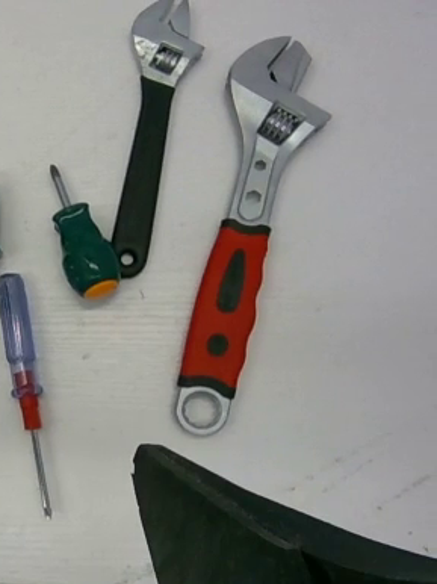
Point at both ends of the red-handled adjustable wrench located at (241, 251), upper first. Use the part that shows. (296, 37) and (193, 433)
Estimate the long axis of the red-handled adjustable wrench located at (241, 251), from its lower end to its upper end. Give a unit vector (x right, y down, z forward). x=0.21, y=-0.93, z=0.29
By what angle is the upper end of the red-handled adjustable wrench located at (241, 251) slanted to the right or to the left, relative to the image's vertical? To the right by 15 degrees.
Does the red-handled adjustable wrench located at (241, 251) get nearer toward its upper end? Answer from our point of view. No.
